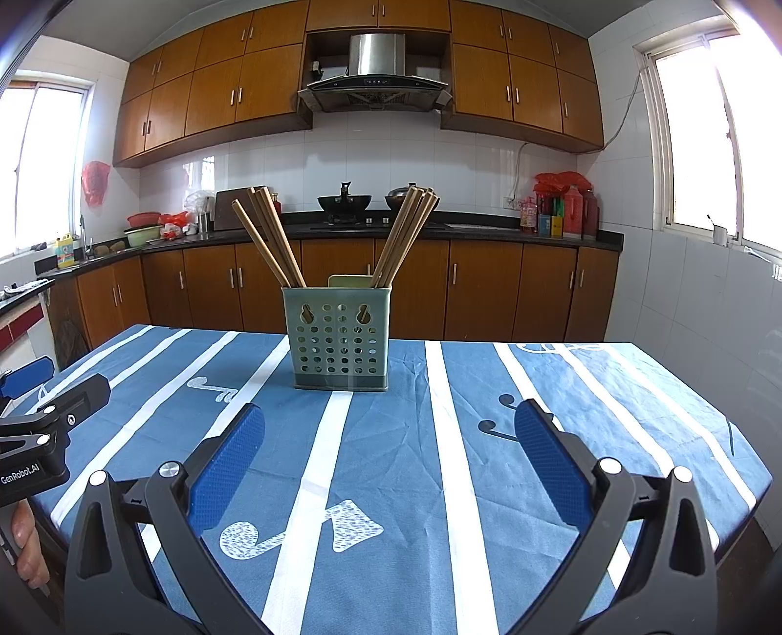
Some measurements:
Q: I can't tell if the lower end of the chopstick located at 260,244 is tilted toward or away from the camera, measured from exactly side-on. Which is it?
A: Away.
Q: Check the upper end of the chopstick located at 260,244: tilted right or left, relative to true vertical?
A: Left.
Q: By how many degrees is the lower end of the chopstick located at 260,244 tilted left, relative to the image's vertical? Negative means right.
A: -32
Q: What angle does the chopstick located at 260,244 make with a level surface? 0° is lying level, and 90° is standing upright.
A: 61 degrees.
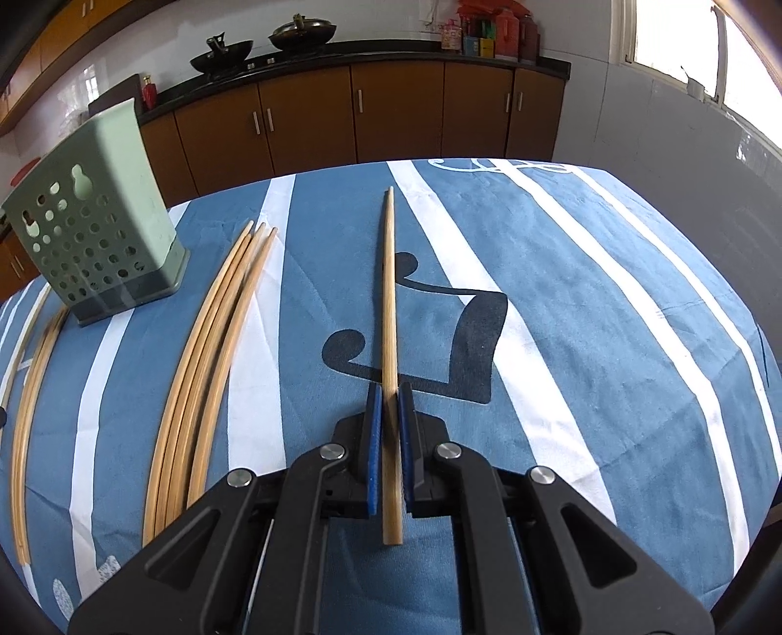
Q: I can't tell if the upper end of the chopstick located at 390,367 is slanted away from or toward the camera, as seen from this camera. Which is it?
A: Away.
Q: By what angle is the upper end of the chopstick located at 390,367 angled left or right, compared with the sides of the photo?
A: 0 degrees.
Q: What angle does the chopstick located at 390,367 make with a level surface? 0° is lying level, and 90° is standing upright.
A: 0 degrees.
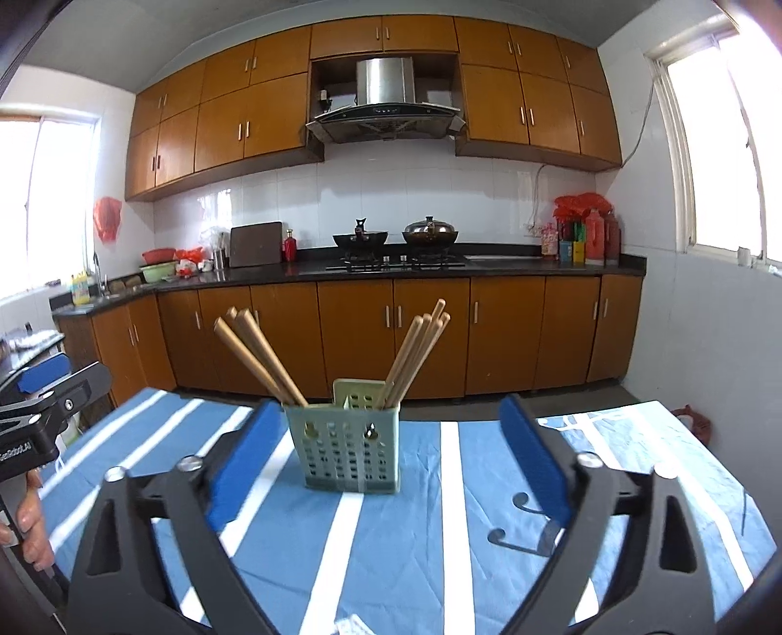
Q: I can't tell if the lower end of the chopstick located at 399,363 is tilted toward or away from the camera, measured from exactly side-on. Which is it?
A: Away.
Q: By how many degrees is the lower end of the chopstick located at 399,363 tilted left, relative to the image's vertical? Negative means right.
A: 25
